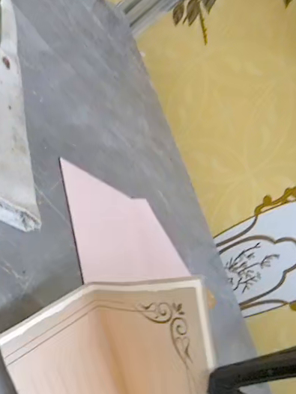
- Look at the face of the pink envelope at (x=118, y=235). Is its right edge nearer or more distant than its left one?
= More distant
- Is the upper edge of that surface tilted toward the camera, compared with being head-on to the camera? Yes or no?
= No
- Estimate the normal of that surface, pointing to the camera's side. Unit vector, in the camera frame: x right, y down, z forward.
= (0.81, -0.46, -0.37)
